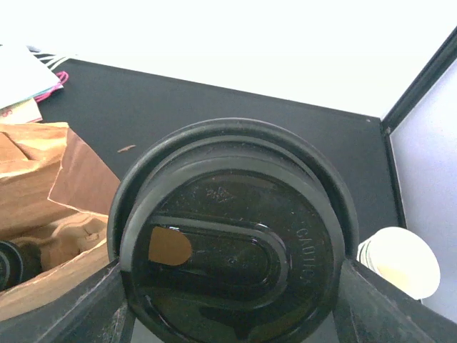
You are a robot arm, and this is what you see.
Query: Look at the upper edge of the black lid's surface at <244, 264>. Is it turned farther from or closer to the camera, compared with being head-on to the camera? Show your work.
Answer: Normal (right, down, forward): x=-0.02, y=0.23, z=-0.97
Result: closer to the camera
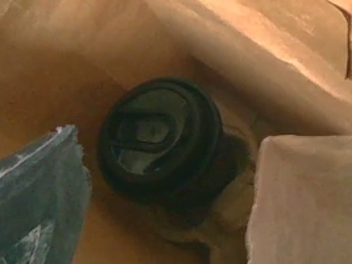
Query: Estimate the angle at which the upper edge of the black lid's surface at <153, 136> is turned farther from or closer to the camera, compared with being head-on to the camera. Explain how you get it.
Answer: Normal (right, down, forward): x=-0.39, y=-0.30, z=-0.87
Result: farther from the camera by 19°
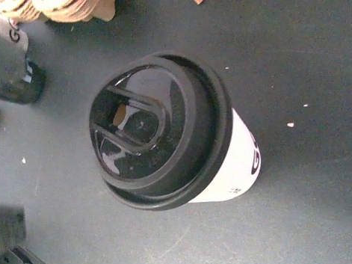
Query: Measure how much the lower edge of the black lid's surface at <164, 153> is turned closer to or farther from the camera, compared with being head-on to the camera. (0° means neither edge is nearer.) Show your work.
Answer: Normal (right, down, forward): x=-0.53, y=-0.26, z=-0.81
Result: closer to the camera by 14°
